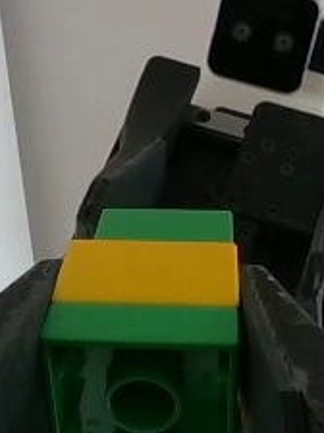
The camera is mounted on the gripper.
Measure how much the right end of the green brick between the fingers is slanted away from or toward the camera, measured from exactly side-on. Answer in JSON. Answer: {"direction": "toward", "degrees": 5}
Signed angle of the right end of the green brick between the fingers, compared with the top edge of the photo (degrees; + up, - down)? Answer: -2
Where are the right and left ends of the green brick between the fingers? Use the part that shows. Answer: 232,227 and 95,222
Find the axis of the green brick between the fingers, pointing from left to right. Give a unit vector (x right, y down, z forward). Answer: x=0.99, y=0.04, z=-0.10
